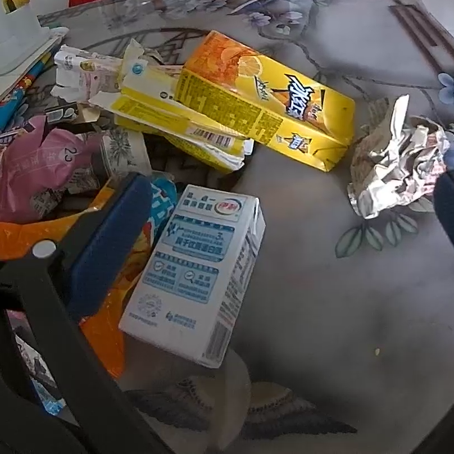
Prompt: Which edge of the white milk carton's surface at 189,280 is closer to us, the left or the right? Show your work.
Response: Normal (right, down, forward): [-0.22, -0.50, -0.84]
Result: right

